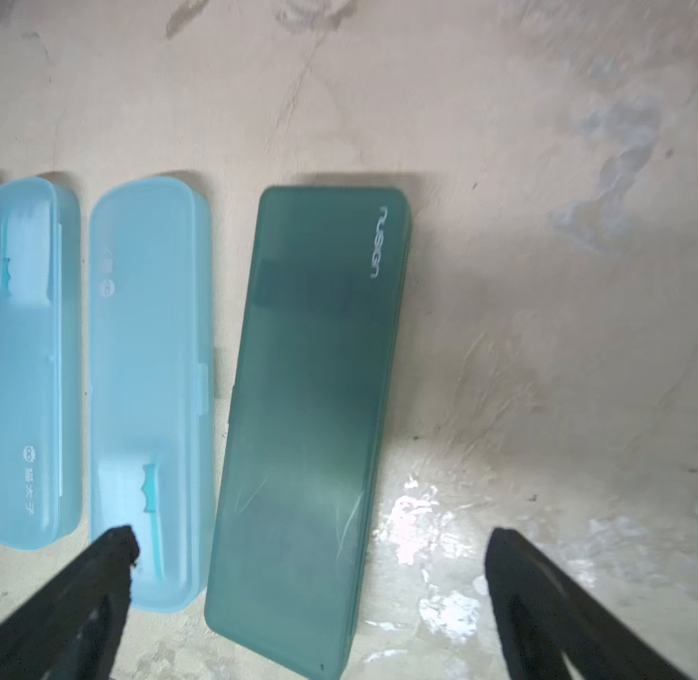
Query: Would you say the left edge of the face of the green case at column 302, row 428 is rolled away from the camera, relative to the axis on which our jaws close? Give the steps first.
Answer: Normal (right, down, forward): x=-0.23, y=-0.01, z=-0.97
Line between the fingertips: x=1.00, y=0.01, z=0.10
Result: Yes.
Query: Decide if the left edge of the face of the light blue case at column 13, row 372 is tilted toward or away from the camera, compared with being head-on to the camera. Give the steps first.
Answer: Normal (right, down, forward): x=-0.22, y=-0.04, z=-0.97
Result: Away.
